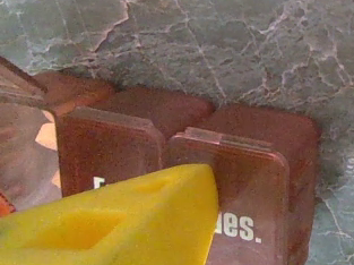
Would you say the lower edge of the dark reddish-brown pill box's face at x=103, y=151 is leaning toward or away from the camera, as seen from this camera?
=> Away
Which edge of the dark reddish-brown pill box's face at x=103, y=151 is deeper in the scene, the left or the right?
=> Left
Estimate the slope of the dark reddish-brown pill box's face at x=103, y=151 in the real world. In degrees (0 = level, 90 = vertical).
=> 2°
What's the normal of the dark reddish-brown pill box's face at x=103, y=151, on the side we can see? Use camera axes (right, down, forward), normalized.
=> [-0.56, 0.37, -0.74]
